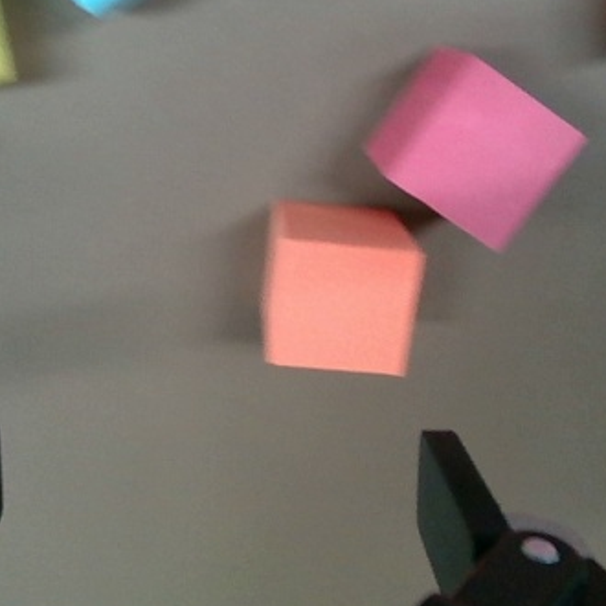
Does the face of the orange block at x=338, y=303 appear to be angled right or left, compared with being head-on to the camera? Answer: right
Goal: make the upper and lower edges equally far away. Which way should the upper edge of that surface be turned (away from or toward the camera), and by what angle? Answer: turn it 25° away from the camera
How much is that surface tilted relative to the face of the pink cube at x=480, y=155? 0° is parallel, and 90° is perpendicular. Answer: 2°
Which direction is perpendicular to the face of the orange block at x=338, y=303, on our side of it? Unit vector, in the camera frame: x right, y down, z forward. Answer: x=0.08, y=0.42, z=-0.91
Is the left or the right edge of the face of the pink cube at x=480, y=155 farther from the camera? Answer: right
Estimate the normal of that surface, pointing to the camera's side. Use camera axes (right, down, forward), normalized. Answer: x=0.07, y=0.39, z=-0.92
